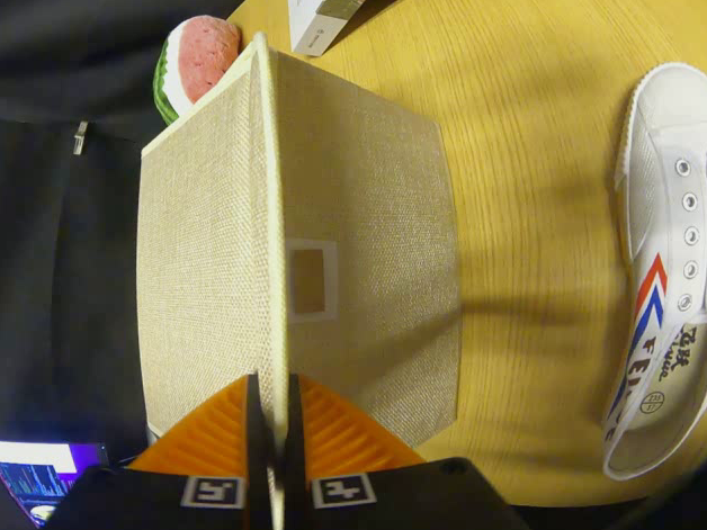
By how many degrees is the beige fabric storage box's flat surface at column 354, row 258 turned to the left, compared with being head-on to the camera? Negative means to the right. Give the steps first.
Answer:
Normal (right, down, forward): (0.76, -0.05, -0.65)
Result: -49
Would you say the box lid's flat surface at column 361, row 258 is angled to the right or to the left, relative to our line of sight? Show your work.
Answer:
Normal (right, down, forward): (0.75, -0.05, -0.65)
Result: right
